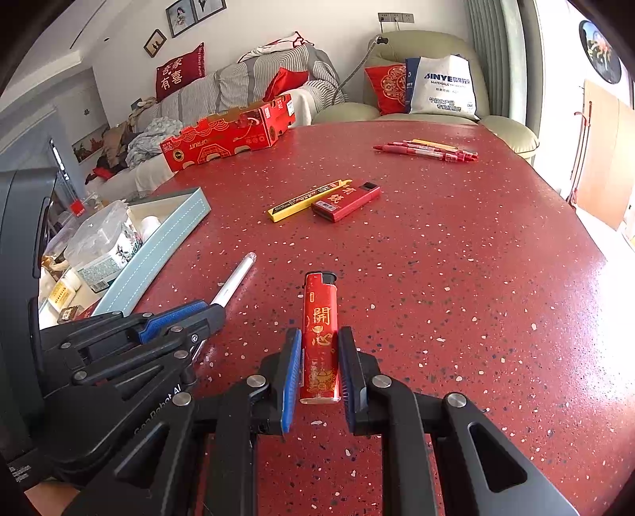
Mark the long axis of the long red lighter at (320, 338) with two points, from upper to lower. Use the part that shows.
(320, 271) and (320, 404)
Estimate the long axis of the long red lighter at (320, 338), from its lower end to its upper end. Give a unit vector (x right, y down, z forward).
x=0.01, y=-0.72, z=0.69
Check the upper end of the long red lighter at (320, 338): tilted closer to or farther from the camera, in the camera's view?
Farther from the camera
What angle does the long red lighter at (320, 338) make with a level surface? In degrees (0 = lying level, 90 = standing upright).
3 degrees
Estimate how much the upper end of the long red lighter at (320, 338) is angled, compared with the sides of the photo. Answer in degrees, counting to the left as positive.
0
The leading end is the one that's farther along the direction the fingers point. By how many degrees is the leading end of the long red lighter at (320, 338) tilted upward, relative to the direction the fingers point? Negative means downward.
35
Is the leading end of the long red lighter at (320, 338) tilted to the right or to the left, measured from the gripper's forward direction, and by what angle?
0 degrees
